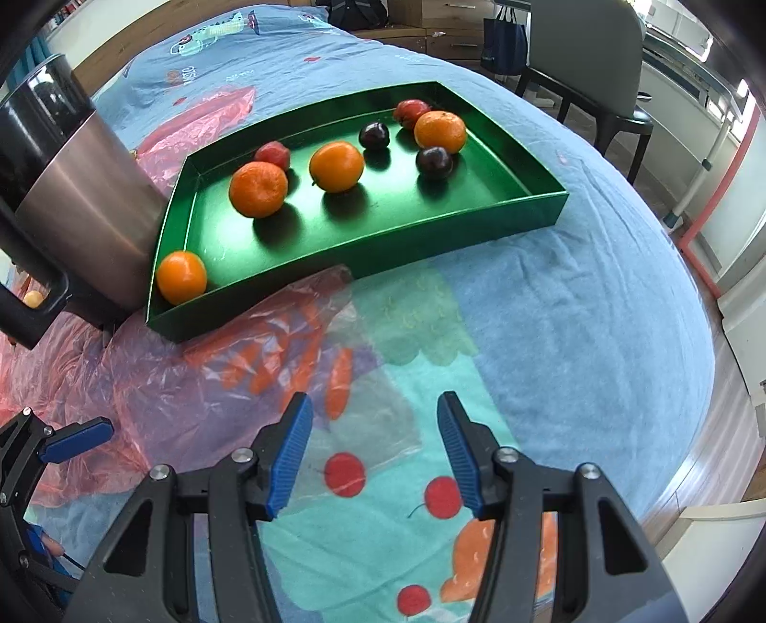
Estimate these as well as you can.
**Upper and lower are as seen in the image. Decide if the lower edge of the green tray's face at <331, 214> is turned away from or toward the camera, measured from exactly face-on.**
Toward the camera.

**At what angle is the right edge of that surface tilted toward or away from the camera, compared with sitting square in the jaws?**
7° toward the camera.

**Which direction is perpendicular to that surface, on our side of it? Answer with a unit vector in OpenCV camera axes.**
[-0.09, -0.43, -0.90]

